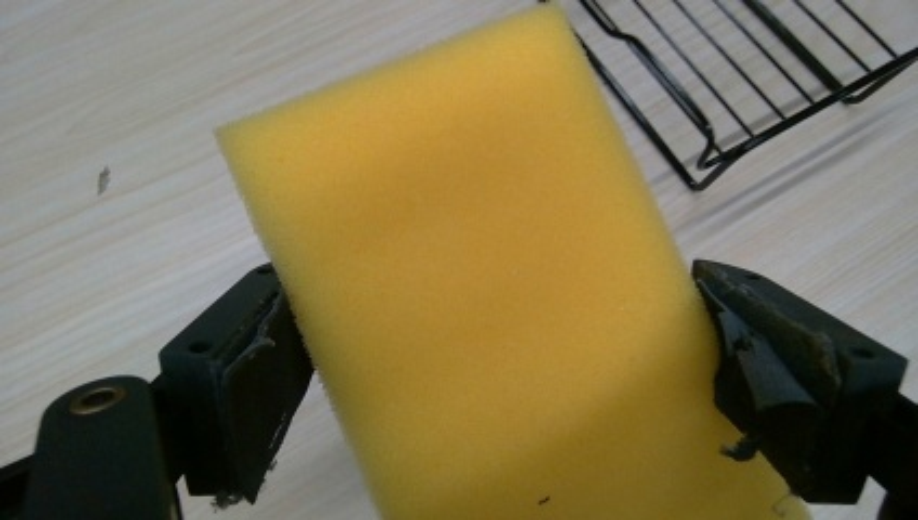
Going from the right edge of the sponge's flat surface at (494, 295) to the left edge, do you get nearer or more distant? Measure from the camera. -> Nearer
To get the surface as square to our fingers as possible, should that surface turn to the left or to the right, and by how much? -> Turn it 7° left
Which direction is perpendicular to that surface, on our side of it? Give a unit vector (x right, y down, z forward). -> [0.11, -0.07, -0.99]
